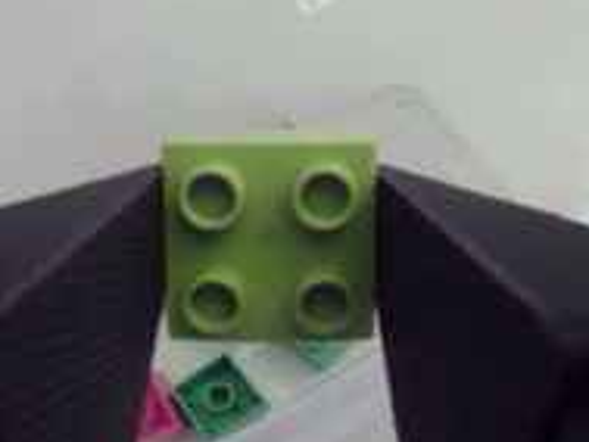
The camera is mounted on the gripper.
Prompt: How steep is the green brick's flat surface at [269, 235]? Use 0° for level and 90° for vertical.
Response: 39 deg

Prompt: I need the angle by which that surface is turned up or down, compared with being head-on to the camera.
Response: down by 16 deg

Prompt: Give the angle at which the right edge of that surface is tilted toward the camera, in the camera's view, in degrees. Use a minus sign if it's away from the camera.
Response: 0

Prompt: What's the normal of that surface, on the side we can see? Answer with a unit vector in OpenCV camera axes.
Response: x=0.04, y=0.26, z=-0.96

